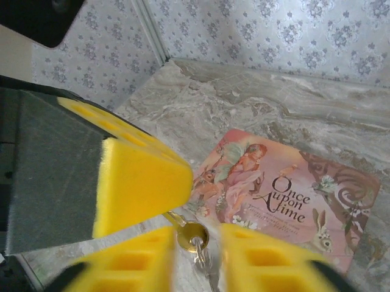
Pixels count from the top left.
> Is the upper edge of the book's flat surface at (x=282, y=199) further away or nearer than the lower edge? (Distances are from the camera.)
Further away
